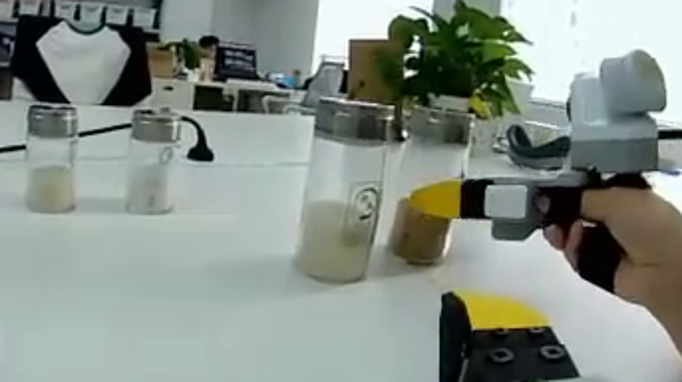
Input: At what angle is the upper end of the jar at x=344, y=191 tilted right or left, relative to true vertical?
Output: left by 2 deg
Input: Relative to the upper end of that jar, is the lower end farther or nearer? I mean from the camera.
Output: farther
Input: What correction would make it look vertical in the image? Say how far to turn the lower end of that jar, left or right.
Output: turn it right by 8 deg
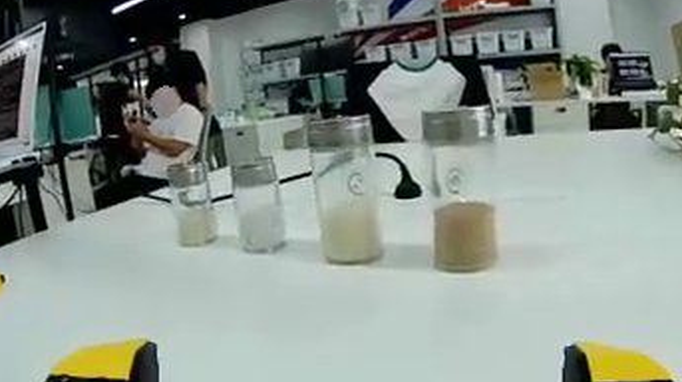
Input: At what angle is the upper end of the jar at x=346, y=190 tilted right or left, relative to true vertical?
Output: left by 1 deg
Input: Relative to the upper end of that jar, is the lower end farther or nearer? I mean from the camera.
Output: farther
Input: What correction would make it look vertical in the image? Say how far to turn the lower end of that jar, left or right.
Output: turn it left by 7 deg
